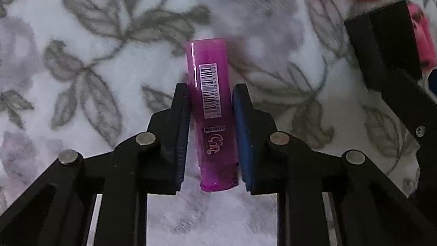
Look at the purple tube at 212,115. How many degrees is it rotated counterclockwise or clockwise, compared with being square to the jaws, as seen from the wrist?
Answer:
7 degrees CCW
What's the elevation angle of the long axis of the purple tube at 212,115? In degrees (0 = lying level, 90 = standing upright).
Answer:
5 degrees
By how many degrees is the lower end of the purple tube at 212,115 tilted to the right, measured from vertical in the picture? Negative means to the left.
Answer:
6
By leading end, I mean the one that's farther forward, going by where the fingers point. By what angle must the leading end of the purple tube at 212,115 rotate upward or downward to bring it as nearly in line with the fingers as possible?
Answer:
turn it 68 degrees down
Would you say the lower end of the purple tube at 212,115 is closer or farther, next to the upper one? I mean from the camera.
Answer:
farther
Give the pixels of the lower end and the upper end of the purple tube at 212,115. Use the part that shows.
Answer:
221,190 and 204,39
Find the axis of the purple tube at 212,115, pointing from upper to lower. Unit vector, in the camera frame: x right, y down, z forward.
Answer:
[0.10, 0.96, 0.26]
